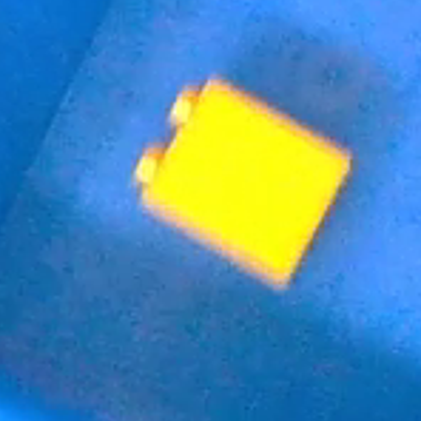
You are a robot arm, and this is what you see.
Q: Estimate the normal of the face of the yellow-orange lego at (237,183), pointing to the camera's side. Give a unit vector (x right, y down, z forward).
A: (-0.09, -0.06, -0.99)
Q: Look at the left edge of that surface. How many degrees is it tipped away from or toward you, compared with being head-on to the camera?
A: 4° away from me
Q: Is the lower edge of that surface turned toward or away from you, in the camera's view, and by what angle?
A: 4° toward me
